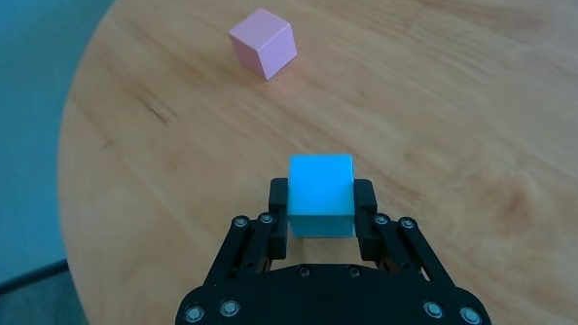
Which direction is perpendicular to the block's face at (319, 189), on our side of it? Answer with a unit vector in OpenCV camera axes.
x=-0.09, y=-0.58, z=-0.81
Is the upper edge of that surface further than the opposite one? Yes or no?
yes
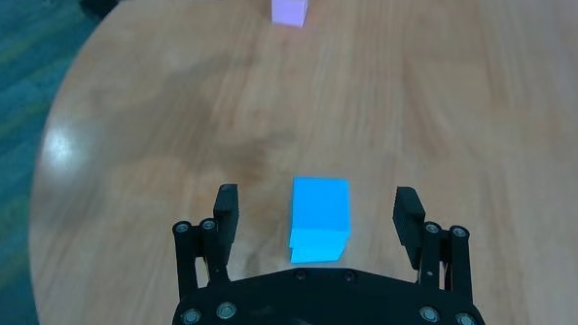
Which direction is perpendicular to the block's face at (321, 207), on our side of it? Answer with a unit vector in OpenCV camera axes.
x=0.03, y=-0.47, z=-0.88
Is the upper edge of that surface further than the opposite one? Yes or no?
yes
